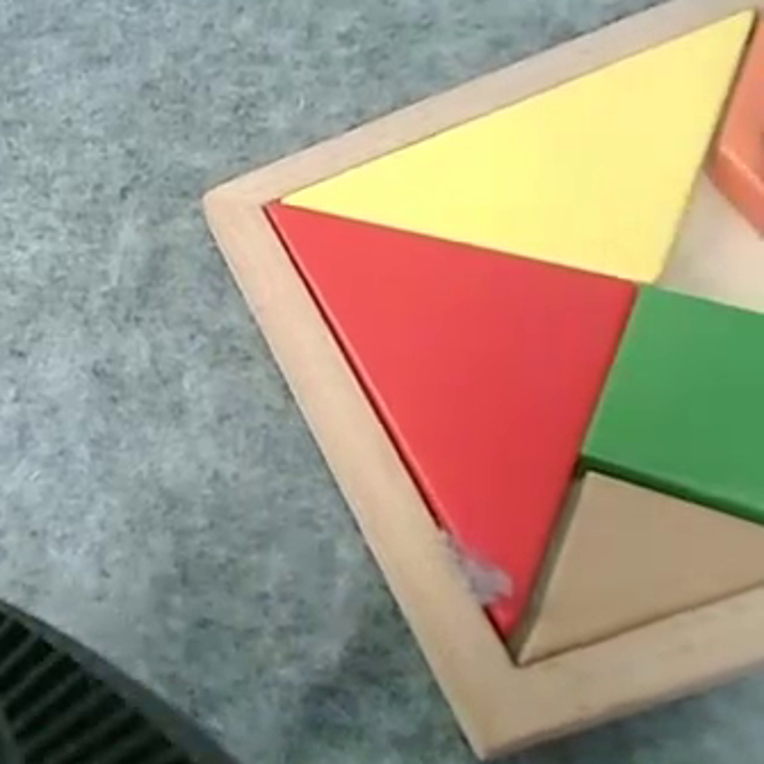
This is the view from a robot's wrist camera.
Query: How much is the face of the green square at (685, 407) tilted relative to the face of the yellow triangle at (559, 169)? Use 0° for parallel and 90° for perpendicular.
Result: 1 deg
